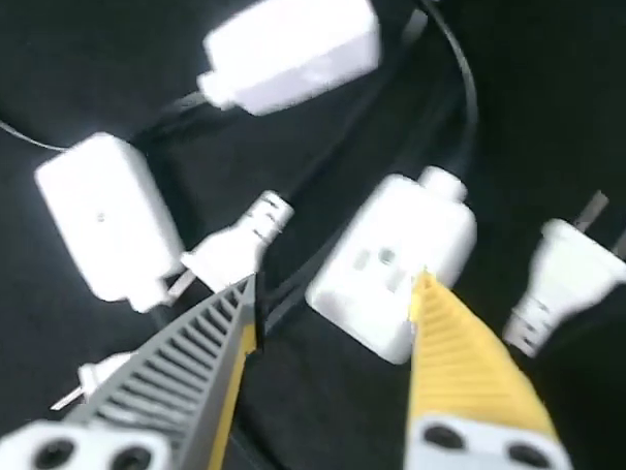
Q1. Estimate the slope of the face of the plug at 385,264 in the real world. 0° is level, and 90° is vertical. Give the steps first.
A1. Normal (right, down, forward): x=-0.11, y=-0.11, z=-0.99
Up: x=-0.07, y=-0.06, z=-1.00
Result: 4°

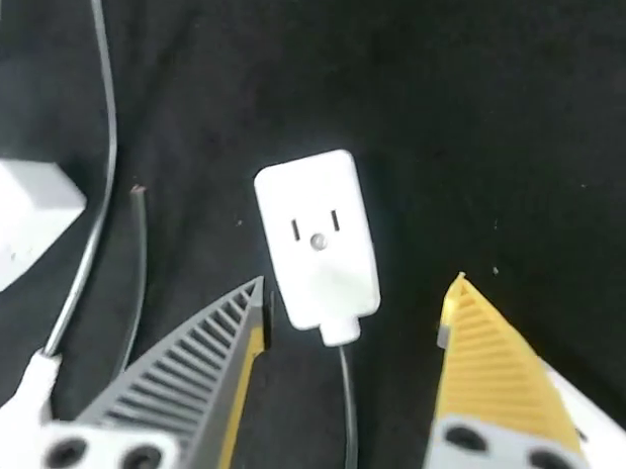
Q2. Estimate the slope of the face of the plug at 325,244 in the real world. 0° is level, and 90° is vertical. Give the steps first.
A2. Normal (right, down, forward): x=-0.05, y=0.10, z=-0.99
Up: x=-0.03, y=0.08, z=-1.00
Result: 1°

